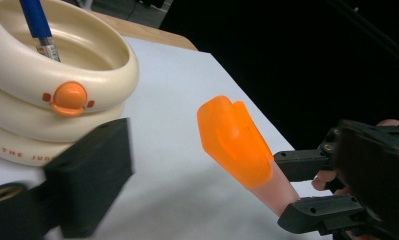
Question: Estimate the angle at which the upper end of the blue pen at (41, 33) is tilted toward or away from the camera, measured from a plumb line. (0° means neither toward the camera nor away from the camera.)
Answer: 28 degrees away

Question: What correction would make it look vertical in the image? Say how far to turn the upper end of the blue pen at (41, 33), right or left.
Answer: Turn it 21 degrees right

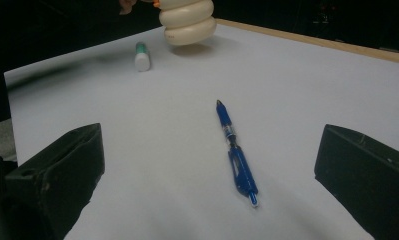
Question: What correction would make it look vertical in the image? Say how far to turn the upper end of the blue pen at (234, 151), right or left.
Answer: Turn it 18 degrees right

